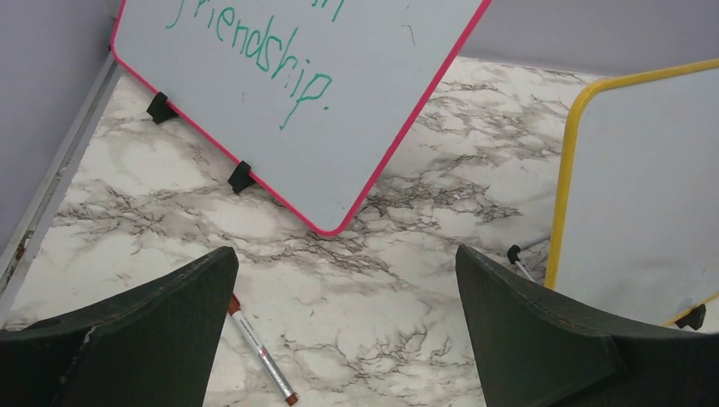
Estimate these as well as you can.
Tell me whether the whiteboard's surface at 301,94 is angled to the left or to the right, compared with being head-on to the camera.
left

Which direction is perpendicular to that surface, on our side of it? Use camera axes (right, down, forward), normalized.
x=-0.42, y=0.11, z=-0.90

